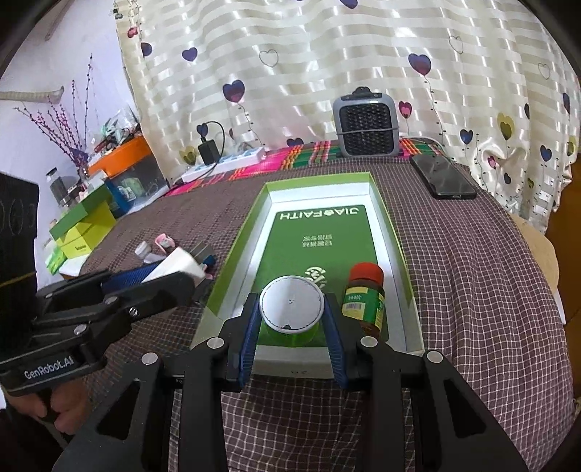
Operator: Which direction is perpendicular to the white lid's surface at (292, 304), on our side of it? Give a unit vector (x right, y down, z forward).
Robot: [-0.16, -0.60, -0.78]
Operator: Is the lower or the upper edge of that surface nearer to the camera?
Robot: Lower.
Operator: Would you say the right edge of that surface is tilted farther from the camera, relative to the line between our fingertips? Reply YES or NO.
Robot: NO
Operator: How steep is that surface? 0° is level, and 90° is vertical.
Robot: 16 degrees.
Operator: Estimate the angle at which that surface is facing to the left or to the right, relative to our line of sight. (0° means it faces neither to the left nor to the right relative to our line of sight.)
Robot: 10 degrees left.
